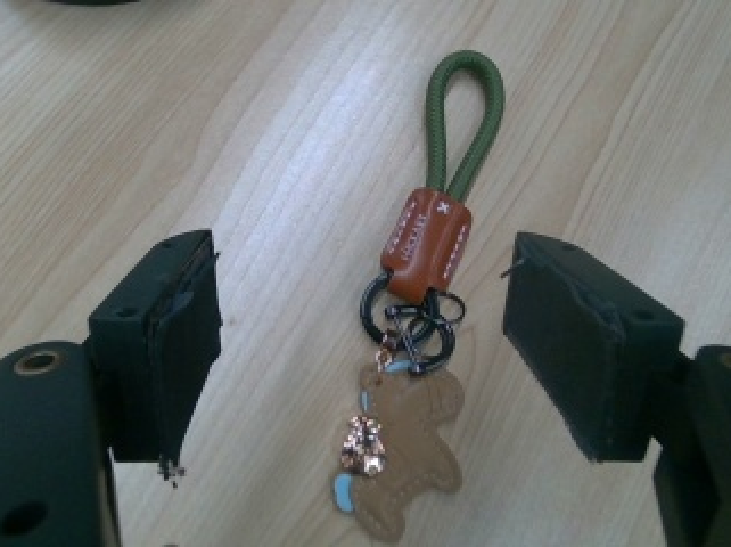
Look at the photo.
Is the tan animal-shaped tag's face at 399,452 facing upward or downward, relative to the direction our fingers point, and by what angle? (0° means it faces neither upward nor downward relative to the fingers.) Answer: Up by 31 deg
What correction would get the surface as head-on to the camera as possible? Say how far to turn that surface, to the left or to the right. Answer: Turn it left by 10 deg
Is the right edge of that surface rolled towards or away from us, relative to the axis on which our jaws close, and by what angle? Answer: Away by 3 deg
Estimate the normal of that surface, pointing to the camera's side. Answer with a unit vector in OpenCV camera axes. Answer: [0.11, -0.24, -0.97]
